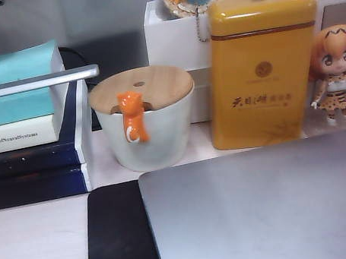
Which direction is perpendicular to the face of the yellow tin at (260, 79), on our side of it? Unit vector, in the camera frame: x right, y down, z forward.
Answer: x=0.00, y=0.48, z=-0.88
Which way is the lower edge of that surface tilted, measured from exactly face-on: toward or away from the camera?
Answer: Away from the camera.
